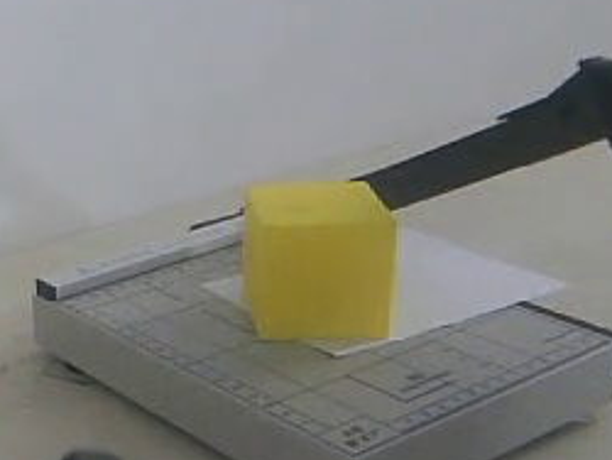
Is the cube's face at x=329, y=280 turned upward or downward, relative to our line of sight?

down

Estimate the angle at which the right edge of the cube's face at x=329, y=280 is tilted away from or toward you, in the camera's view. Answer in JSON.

{"direction": "away", "degrees": 10}

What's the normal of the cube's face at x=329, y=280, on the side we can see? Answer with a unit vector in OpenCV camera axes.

(0.15, 0.36, -0.92)

